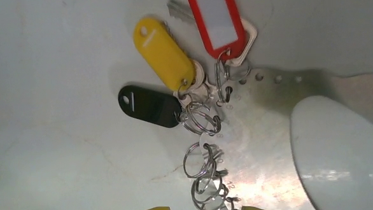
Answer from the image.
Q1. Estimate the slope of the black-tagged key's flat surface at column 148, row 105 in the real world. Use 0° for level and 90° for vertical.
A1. 4°.

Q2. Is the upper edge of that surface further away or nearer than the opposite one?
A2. Nearer.

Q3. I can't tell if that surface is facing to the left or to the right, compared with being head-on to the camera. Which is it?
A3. To the left.

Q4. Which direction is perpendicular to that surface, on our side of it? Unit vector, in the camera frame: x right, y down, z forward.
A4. (-0.47, 0.26, -0.84)

